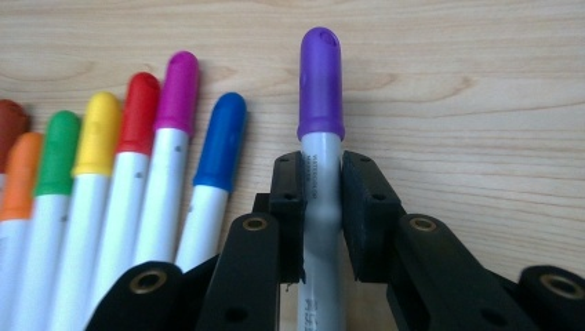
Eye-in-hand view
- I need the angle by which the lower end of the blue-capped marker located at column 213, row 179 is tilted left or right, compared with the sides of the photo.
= left by 13 deg
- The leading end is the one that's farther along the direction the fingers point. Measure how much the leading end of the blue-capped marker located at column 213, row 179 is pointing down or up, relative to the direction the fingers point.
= up by 56 deg
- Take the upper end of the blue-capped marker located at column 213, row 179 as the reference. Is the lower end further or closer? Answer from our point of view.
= closer
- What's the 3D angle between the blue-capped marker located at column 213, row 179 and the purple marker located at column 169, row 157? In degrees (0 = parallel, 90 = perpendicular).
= 8 deg
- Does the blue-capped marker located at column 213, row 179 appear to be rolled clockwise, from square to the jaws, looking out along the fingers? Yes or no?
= yes
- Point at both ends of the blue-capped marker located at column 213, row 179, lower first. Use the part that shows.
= column 191, row 272 and column 234, row 92
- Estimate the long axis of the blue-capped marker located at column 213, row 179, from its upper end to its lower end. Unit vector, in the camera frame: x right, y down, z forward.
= [-0.16, 0.95, -0.28]
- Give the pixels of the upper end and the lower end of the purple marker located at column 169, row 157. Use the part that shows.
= column 187, row 52 and column 150, row 264
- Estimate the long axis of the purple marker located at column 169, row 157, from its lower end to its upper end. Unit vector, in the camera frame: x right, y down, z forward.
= [0.03, -0.95, 0.32]
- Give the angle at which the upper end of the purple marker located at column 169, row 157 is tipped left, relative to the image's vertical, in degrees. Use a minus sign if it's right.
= -10
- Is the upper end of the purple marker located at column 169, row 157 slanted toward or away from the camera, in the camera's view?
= away
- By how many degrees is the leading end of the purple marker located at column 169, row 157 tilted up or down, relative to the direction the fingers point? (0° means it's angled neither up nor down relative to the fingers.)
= up by 53 deg
